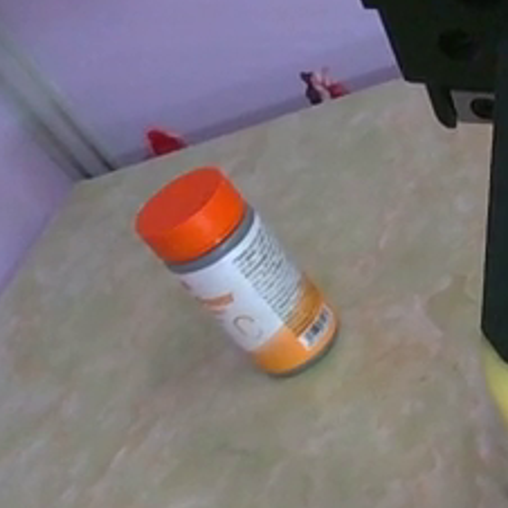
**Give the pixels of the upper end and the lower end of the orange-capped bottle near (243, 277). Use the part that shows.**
(169, 183) and (311, 364)

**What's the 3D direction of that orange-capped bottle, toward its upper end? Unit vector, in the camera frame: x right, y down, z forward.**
(-0.53, -0.74, -0.42)

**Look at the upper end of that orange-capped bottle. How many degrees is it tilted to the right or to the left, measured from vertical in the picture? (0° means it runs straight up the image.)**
left by 38 degrees

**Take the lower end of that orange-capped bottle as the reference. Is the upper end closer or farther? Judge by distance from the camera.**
closer

